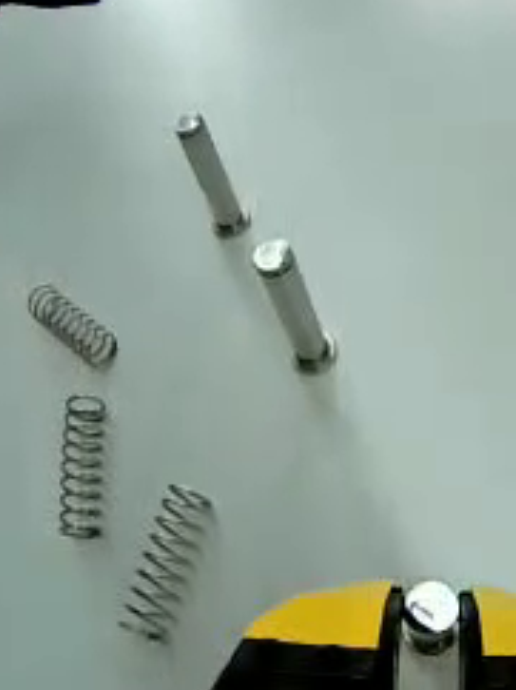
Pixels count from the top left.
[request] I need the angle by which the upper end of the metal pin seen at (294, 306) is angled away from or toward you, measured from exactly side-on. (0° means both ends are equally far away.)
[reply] toward by 54 degrees
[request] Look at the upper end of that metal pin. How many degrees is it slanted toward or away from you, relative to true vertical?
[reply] away by 1 degree
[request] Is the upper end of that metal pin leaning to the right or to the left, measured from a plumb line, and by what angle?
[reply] left by 1 degree
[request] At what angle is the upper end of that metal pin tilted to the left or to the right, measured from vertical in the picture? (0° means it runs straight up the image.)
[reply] left by 23 degrees
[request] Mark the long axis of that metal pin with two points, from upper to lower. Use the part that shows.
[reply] (267, 242) and (322, 369)
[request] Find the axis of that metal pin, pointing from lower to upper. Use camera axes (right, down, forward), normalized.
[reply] x=-0.29, y=-0.50, z=-0.82
